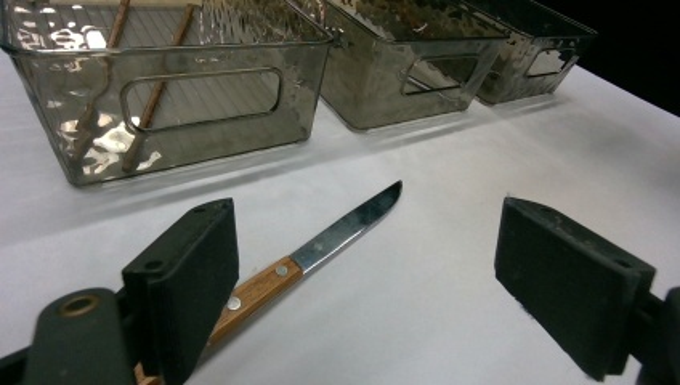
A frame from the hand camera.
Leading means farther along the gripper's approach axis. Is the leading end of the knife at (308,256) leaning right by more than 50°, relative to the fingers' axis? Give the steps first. Ends: right (405,187); left (200,335)
Axis, left to right (right, down, forward): x=0.62, y=-0.37, z=0.70
Fingers: x=0.00, y=-0.30, z=0.95
Result: No
